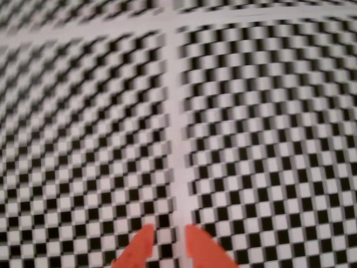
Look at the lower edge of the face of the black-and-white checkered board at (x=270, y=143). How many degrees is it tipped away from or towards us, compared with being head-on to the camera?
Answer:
1 degree towards
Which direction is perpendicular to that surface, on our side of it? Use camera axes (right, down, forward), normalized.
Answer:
(0.02, -0.07, -1.00)
